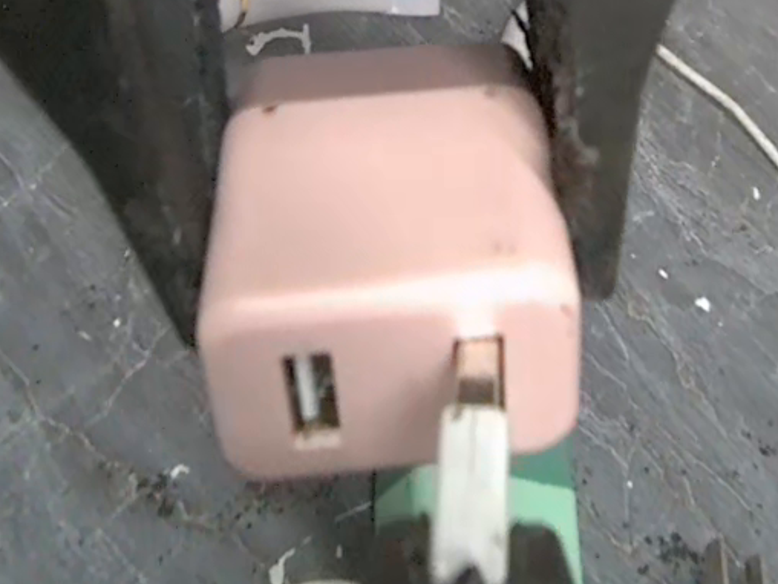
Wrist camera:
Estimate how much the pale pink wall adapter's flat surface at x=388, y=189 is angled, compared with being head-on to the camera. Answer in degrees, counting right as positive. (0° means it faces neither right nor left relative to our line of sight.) -7
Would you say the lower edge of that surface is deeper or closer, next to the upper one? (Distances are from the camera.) Closer.
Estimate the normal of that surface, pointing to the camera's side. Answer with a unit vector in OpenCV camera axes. (-0.09, -0.62, -0.78)
